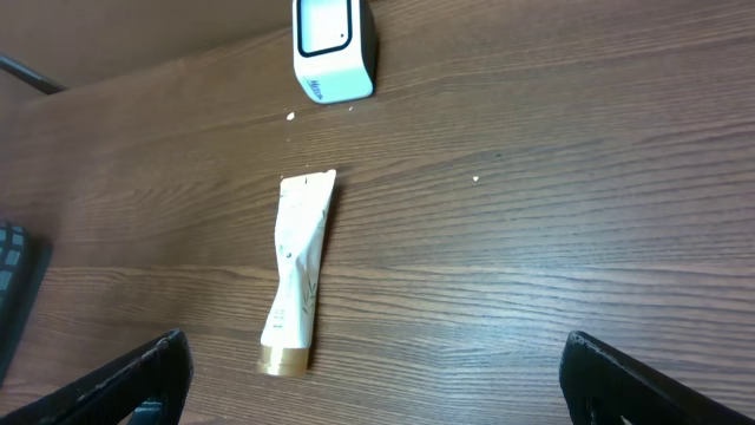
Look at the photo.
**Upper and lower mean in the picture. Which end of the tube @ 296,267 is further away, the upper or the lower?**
the upper end

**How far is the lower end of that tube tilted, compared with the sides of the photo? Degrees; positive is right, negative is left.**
-4

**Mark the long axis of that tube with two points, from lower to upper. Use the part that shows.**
288,376 and 303,166

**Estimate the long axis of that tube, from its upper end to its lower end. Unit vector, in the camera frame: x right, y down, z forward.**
(0.04, 0.85, -0.52)

